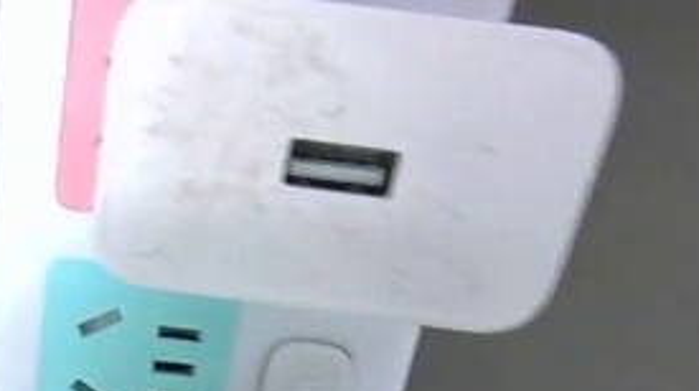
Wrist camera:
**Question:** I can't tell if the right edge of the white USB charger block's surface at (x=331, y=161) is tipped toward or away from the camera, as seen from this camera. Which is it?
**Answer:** away from the camera

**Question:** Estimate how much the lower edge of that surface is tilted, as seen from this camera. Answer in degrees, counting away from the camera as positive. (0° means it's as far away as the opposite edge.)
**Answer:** 7

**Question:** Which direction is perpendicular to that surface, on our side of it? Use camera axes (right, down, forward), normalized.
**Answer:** (0.18, 0.15, -0.97)

